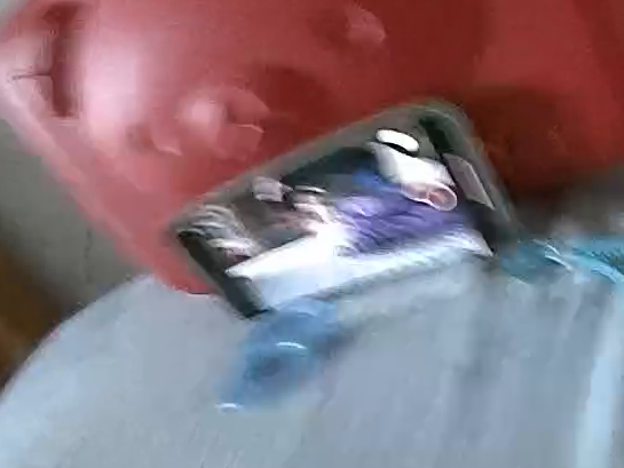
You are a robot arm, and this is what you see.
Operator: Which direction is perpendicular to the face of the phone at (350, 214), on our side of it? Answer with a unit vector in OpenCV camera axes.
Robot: (-0.41, 0.46, -0.79)
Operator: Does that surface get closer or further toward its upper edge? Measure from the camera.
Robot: closer
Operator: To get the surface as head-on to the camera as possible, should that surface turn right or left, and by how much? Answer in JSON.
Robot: {"turn": "right", "degrees": 25}
